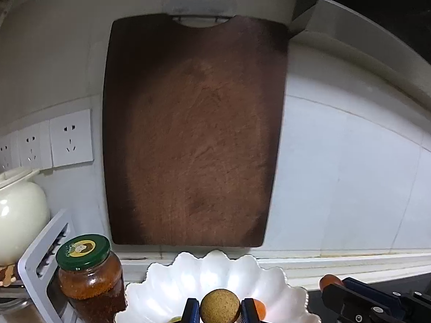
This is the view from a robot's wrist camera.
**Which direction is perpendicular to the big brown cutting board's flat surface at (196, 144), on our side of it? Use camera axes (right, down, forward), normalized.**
(0.07, 0.16, -0.98)

